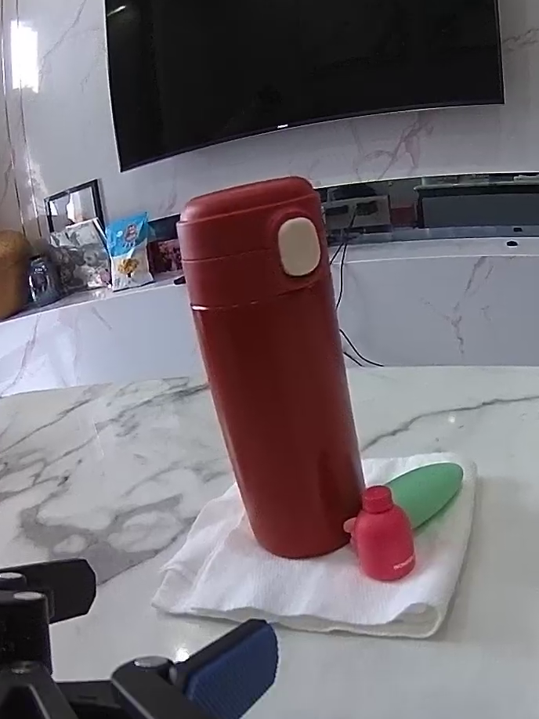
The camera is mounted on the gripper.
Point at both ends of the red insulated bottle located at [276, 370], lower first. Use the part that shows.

[321, 554] and [243, 185]

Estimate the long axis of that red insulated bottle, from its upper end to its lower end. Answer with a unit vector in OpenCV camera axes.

(0.21, 0.91, 0.35)

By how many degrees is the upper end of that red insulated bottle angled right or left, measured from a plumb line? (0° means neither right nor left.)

0 deg.

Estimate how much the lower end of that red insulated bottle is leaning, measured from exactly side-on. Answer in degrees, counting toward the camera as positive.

-24

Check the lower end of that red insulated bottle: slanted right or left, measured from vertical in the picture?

Right.

